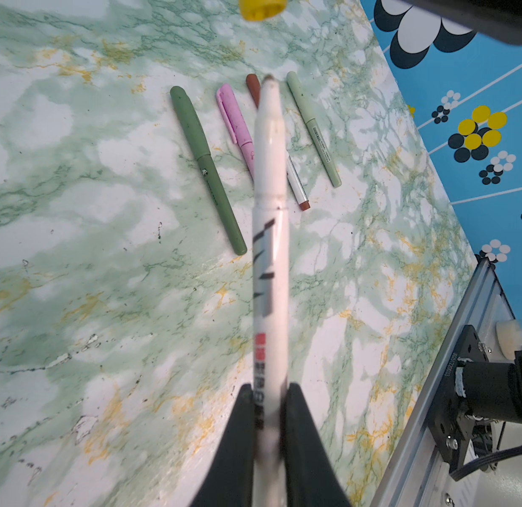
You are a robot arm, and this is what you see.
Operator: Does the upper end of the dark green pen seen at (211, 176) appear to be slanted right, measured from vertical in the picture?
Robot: no
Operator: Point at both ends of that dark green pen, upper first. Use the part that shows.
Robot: (175, 86) and (243, 254)
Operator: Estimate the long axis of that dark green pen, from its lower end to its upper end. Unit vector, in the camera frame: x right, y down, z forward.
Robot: (-0.40, -0.92, -0.05)
